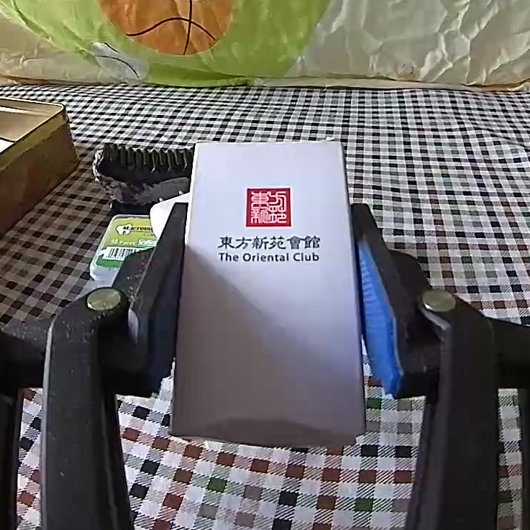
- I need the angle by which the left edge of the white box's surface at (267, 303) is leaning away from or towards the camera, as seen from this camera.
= 2 degrees away from the camera.
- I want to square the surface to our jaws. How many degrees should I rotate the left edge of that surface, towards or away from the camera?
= Turn it 2 degrees towards the camera.
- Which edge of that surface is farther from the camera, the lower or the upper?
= The upper edge.
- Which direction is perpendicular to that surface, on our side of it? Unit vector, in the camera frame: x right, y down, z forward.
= [-0.04, -0.33, -0.94]
